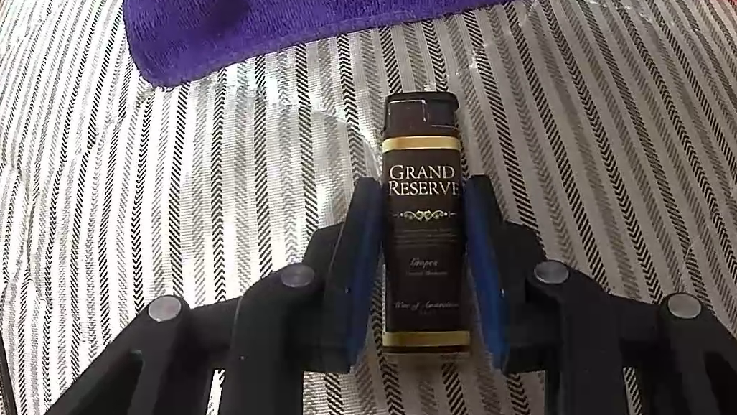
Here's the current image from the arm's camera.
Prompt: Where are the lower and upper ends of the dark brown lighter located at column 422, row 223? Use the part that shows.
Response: column 425, row 353 and column 419, row 92

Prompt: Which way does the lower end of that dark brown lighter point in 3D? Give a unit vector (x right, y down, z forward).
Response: (-0.03, 0.96, -0.27)

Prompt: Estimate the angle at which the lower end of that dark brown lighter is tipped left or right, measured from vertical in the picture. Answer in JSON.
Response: {"direction": "right", "degrees": 1}

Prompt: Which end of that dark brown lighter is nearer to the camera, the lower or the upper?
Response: lower

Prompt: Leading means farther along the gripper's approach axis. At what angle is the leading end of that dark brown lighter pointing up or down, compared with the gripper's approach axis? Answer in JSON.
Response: {"direction": "up", "degrees": 42}

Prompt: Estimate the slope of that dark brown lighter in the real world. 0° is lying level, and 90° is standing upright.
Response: 0 deg

